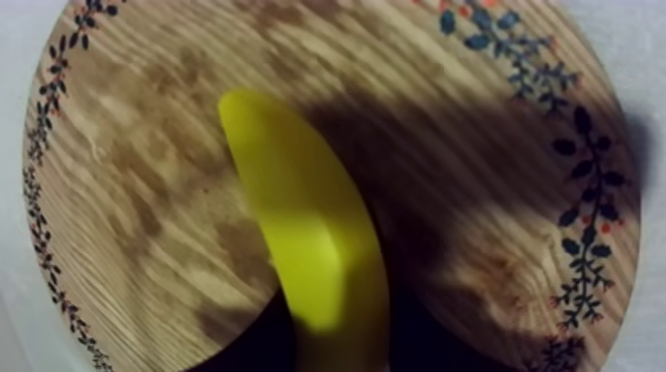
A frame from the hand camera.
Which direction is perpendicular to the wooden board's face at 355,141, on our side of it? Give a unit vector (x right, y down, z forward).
x=-0.31, y=0.28, z=-0.91
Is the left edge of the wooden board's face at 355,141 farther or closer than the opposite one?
farther
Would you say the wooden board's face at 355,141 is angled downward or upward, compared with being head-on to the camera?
downward
